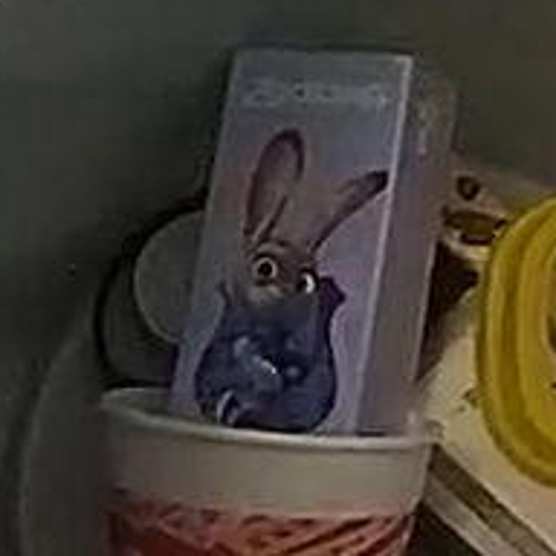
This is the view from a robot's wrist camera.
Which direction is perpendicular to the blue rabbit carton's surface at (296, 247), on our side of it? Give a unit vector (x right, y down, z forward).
x=-0.38, y=-0.11, z=-0.92
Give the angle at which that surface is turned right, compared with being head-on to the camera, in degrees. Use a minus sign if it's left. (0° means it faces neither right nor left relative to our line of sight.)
-22
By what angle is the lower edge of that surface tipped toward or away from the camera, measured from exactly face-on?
toward the camera by 8 degrees
